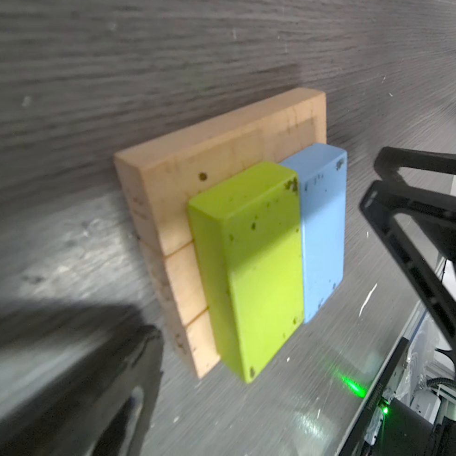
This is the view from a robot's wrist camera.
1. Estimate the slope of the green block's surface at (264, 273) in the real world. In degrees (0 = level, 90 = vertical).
3°
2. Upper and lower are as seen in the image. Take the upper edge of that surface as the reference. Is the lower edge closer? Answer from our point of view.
no
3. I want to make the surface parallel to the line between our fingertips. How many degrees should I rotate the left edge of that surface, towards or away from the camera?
turn it away from the camera by 49°
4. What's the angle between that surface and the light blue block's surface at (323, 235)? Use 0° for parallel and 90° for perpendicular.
3°
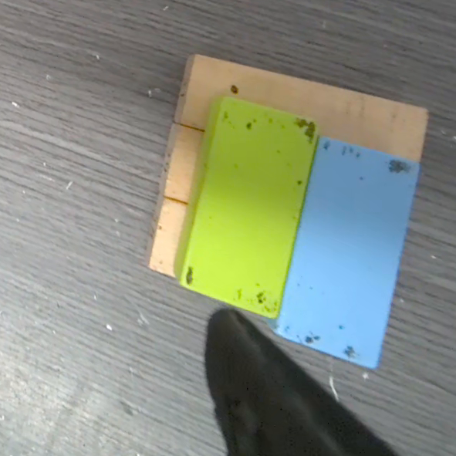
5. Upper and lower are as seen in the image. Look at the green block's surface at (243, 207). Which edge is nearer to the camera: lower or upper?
the upper edge
